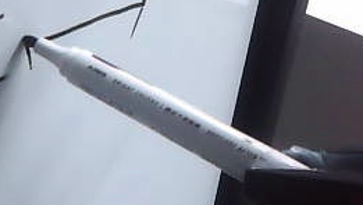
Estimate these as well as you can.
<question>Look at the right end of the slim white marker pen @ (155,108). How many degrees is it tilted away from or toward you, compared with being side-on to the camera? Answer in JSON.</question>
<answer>{"direction": "toward", "degrees": 14}</answer>
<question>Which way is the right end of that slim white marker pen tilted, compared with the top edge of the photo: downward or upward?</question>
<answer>Down.</answer>
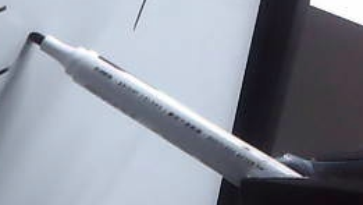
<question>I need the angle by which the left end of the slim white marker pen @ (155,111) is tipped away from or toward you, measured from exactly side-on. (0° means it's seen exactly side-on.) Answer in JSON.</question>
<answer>{"direction": "away", "degrees": 7}</answer>
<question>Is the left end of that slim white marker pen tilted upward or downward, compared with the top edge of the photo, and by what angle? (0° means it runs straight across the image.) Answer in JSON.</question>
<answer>{"direction": "up", "degrees": 31}</answer>
